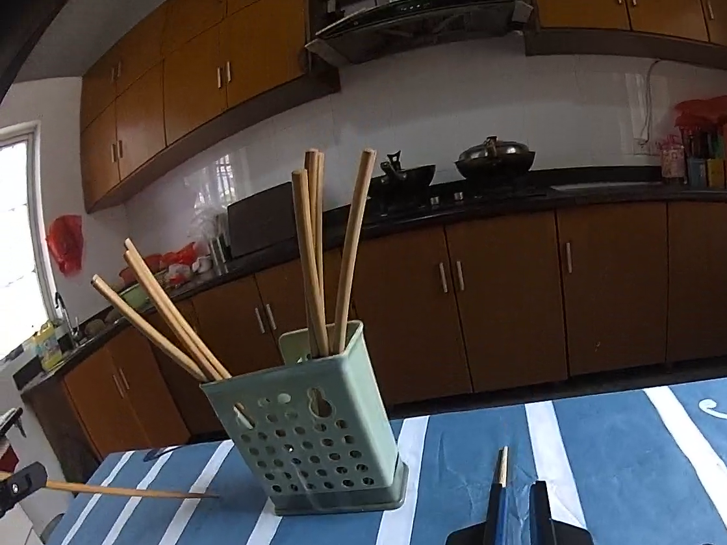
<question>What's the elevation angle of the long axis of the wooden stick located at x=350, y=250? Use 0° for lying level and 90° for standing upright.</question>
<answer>66°</answer>
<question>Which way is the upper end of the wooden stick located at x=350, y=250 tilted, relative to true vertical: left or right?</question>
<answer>right</answer>
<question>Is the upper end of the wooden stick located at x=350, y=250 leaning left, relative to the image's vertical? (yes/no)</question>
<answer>no</answer>
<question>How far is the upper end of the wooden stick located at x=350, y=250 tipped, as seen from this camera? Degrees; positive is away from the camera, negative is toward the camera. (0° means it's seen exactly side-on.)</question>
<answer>-20</answer>
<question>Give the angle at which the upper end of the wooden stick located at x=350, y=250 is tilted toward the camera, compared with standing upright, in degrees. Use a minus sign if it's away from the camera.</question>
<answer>14</answer>
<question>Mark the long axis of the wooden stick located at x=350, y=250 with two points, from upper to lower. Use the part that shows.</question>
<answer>x=370, y=148 and x=338, y=353</answer>
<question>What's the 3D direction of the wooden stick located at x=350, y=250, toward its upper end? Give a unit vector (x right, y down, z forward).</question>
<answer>(0.12, -0.92, -0.37)</answer>
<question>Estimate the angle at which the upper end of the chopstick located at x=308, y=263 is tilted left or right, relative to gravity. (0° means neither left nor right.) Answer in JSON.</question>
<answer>{"direction": "right", "degrees": 6}</answer>
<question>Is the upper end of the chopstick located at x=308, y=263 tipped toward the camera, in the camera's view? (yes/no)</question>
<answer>yes</answer>
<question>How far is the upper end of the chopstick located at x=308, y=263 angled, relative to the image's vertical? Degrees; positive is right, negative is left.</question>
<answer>-7</answer>
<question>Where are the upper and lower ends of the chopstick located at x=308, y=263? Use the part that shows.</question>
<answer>x=301, y=169 and x=323, y=356</answer>
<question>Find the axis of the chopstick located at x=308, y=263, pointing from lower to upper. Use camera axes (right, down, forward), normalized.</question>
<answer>(-0.04, -0.83, -0.56)</answer>
